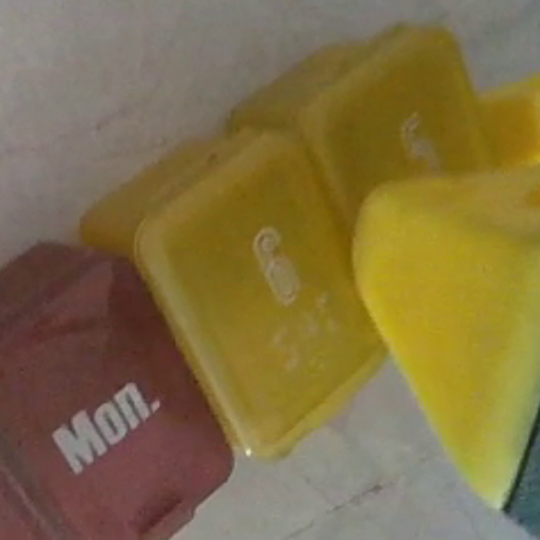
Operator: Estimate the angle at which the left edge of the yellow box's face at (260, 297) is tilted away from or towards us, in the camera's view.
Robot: 36 degrees towards us.
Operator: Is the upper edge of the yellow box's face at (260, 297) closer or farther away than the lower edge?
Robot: Closer.
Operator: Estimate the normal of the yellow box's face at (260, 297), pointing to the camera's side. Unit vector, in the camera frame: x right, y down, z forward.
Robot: (0.60, 0.11, -0.80)
